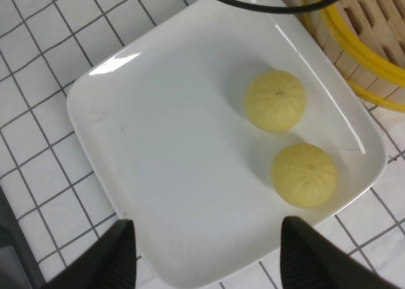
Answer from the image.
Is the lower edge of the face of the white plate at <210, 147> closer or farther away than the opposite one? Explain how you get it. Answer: Normal (right, down, forward): [-0.15, -0.20, -0.97]
Result: Closer
